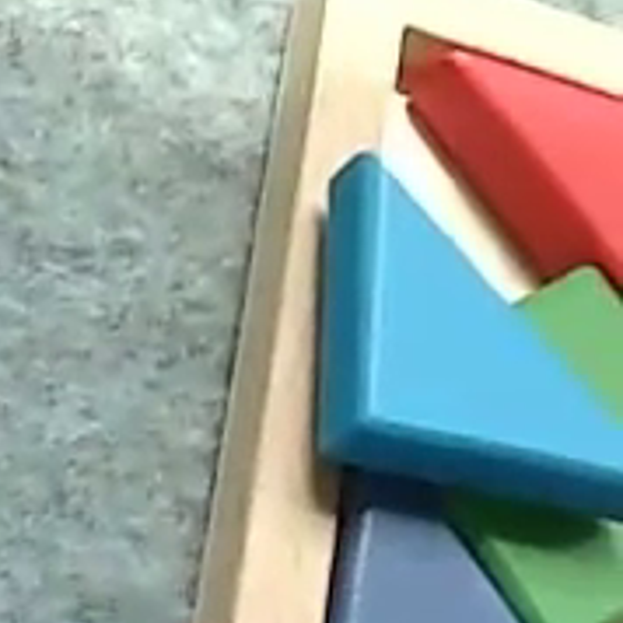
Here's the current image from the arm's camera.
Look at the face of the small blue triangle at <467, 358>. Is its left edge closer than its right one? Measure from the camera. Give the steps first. Normal (right, down, forward): [0.50, -0.49, -0.72]
Result: Yes
